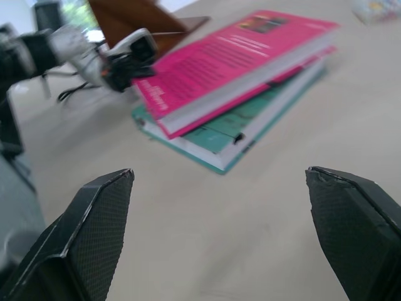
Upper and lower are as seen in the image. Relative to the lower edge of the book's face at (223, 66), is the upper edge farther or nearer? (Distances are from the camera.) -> Farther.
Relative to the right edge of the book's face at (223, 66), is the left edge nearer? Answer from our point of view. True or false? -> False.
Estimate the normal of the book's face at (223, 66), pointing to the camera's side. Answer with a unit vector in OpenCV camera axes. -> (-0.28, -0.68, -0.67)
